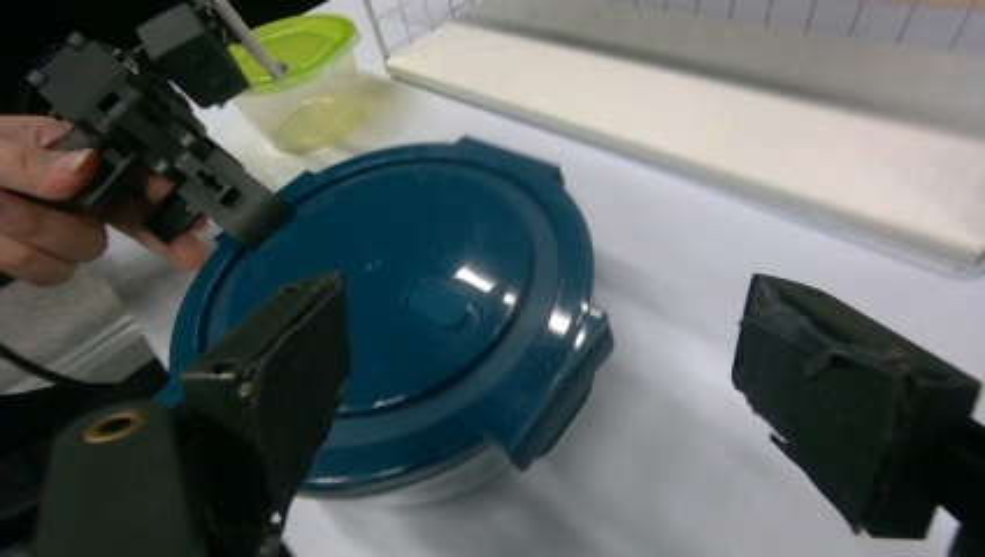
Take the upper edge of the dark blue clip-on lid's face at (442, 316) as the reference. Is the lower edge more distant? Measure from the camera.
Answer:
No
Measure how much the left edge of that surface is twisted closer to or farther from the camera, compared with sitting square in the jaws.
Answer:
Farther from the camera by 11 degrees
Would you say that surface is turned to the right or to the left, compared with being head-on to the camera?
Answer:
To the left
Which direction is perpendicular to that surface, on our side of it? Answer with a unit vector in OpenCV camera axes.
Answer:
x=-0.18, y=-0.65, z=-0.74
